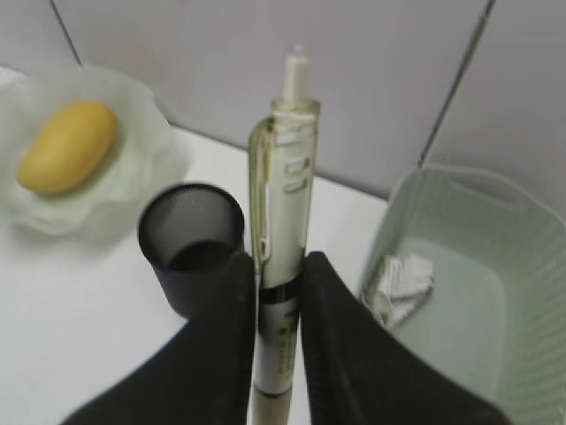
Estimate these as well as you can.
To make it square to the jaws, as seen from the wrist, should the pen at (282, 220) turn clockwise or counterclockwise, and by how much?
Turn it 2 deg CCW

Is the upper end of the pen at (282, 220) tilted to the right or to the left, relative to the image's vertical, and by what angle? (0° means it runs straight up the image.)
3 deg right

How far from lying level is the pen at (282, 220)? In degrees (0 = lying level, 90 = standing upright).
57 deg

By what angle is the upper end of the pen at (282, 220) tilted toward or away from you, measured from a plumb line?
33 deg away

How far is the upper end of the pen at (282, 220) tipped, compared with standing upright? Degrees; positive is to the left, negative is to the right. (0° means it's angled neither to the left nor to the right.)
-1

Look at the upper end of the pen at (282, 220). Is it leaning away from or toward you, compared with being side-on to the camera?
Toward

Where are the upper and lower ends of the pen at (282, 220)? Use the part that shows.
(290, 46) and (273, 402)

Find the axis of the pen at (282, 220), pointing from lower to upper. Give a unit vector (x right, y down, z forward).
x=0.04, y=-0.91, z=-0.42

